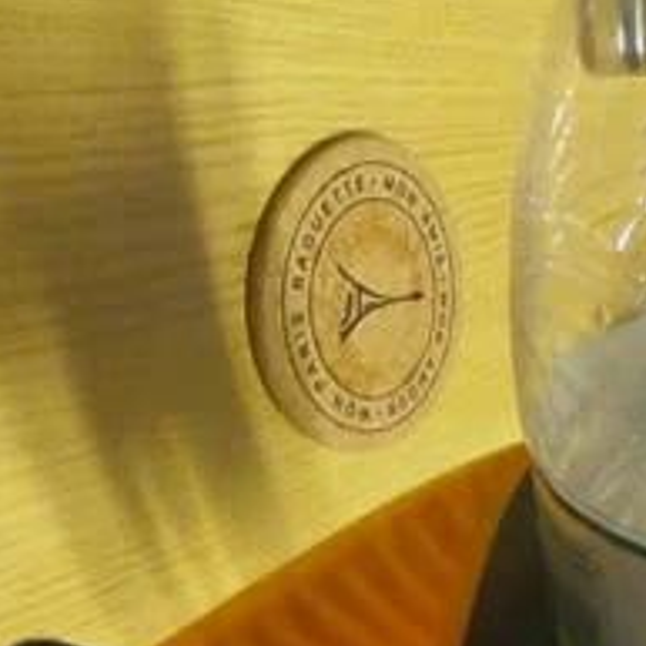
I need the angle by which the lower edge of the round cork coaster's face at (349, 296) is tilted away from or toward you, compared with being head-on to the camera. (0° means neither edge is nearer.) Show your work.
Normal (right, down, forward): (0.74, -0.06, -0.67)
Result: toward by 7 degrees
